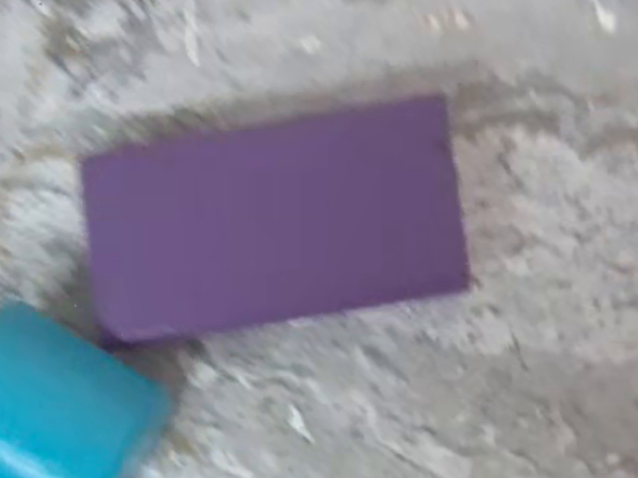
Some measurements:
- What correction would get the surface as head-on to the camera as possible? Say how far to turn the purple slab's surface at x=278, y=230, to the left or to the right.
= Turn it to the right by 5°.
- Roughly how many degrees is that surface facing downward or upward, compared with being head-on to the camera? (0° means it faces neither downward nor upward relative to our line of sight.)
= Upward by 5°.
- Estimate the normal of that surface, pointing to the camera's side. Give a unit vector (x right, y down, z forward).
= [-0.05, -0.08, -1.00]
